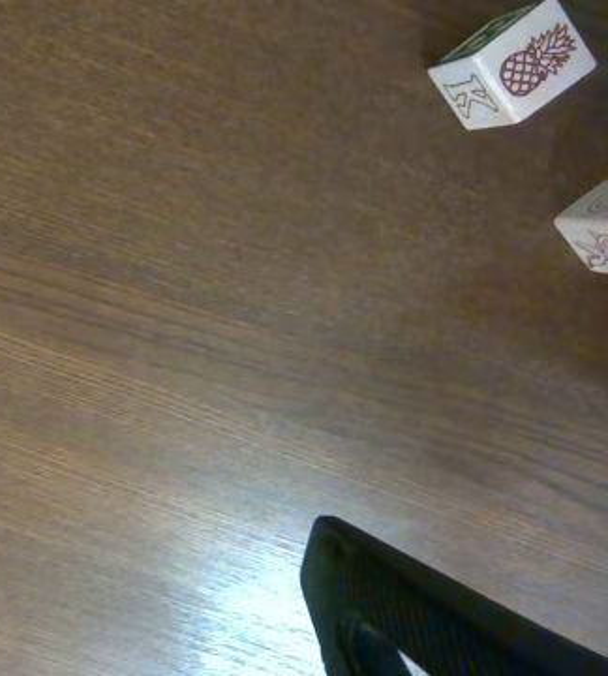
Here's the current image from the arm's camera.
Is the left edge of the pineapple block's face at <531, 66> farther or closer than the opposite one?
Closer
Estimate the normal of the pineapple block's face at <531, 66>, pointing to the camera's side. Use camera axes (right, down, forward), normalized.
x=0.35, y=0.24, z=-0.91
